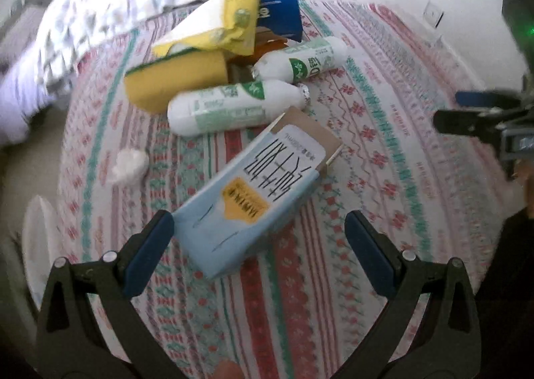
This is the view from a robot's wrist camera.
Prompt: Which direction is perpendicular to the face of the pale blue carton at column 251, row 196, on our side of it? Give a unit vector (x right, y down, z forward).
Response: x=0.03, y=-0.24, z=-0.97

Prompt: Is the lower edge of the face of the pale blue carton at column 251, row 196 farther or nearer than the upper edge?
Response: nearer

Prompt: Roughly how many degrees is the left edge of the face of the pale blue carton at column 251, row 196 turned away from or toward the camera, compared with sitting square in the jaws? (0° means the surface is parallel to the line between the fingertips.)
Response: away from the camera by 1°

